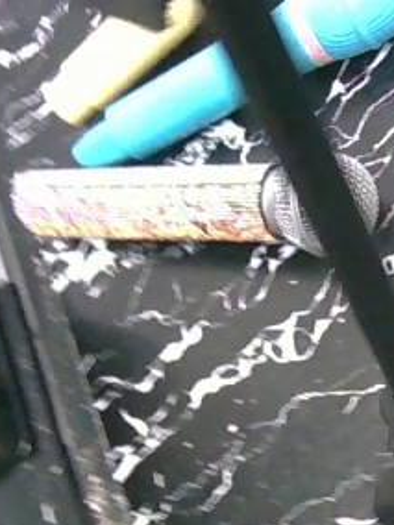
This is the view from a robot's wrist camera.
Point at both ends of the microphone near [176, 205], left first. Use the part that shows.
[12, 204] and [321, 206]
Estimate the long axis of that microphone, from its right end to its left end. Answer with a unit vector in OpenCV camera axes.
(-0.73, -0.01, 0.69)
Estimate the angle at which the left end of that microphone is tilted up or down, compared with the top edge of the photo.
0 deg
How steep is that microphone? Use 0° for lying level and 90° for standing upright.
2 deg
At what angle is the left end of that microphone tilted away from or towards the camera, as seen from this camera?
away from the camera by 46 deg
